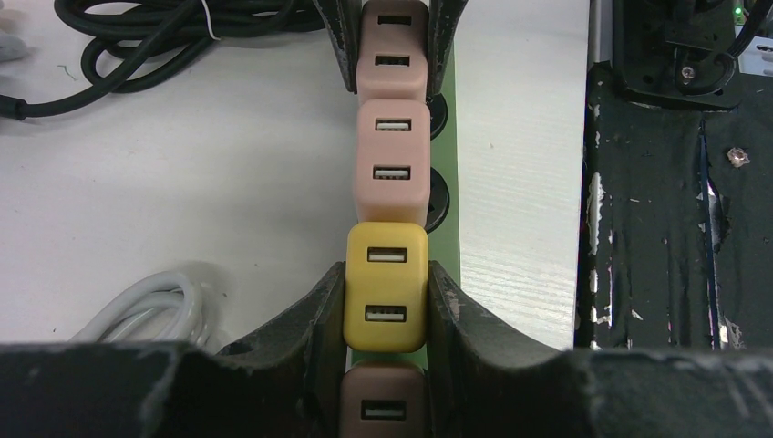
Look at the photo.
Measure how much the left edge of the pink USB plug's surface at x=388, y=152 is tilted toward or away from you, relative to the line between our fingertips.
1° toward.
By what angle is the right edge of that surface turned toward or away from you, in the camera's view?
1° away.
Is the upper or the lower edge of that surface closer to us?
Lower.
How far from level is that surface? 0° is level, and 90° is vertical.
2°.
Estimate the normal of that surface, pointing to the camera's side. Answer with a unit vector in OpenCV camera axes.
x=0.00, y=-0.30, z=-0.95
